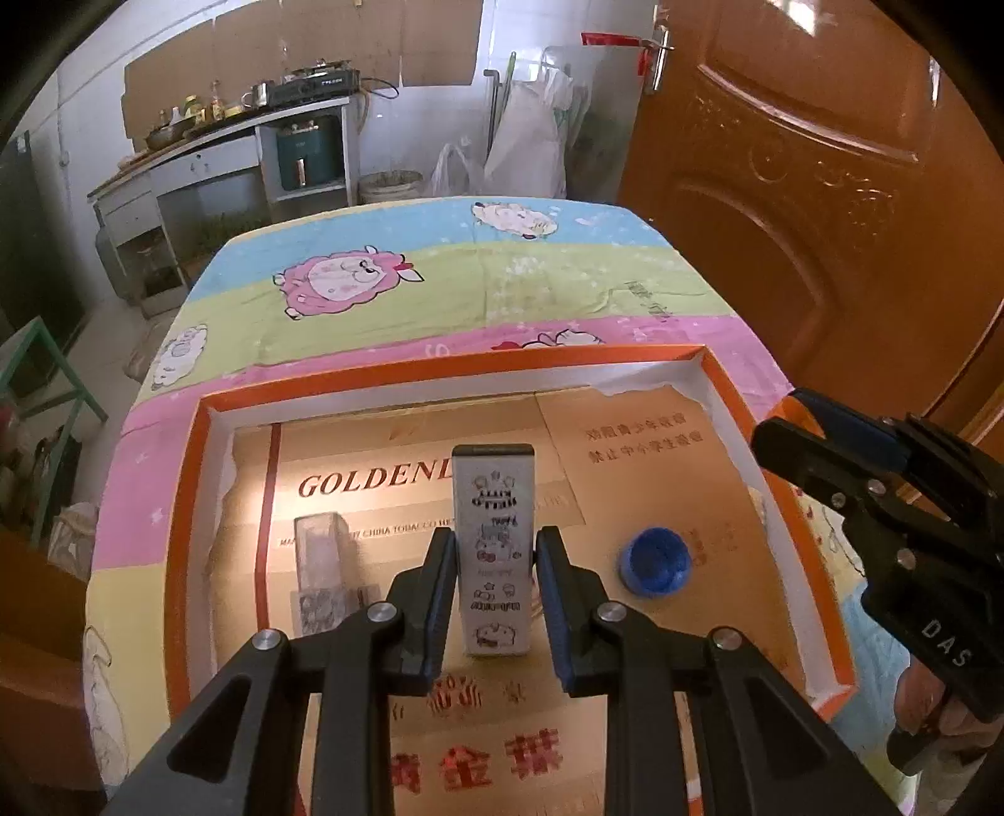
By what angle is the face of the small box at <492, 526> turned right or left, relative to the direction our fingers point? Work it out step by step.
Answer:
Normal (right, down, forward): (0.03, 0.09, -1.00)
Fingers: (-0.02, -0.19, 0.98)
Result: 1 deg right
